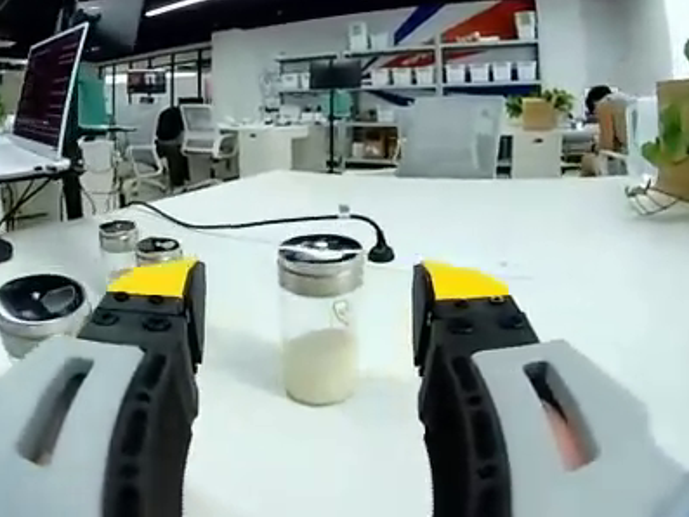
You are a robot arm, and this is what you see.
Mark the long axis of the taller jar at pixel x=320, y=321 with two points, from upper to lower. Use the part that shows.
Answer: x=319, y=235 and x=320, y=405
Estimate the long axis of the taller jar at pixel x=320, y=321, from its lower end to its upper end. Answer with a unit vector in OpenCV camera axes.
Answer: [0.00, -0.91, -0.41]
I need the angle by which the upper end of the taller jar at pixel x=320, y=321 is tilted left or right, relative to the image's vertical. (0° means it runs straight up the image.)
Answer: 1° left
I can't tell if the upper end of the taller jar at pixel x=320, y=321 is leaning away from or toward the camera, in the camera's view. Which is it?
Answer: toward
